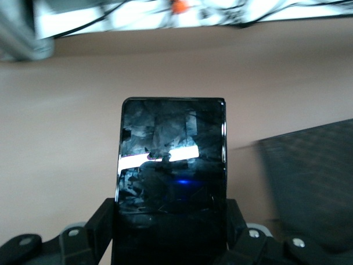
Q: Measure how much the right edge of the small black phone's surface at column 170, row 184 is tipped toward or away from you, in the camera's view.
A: 6° toward me
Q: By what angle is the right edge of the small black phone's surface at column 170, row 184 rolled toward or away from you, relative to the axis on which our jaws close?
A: 3° toward me
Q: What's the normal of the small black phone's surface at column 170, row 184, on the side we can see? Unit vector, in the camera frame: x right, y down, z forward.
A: x=-0.09, y=-0.15, z=-0.98
